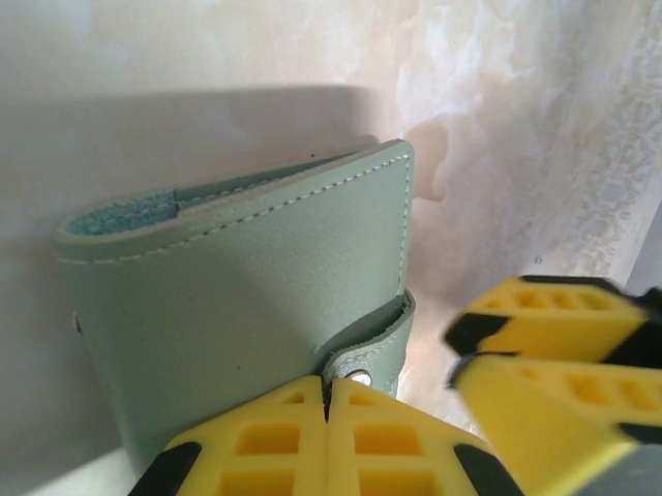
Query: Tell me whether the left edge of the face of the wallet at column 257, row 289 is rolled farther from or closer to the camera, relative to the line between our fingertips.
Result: Closer
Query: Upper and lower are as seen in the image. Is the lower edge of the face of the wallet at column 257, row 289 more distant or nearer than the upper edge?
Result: More distant
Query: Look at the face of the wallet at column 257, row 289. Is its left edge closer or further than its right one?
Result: Closer
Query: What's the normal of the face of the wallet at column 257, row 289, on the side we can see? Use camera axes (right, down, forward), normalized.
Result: [0.69, 0.30, -0.66]
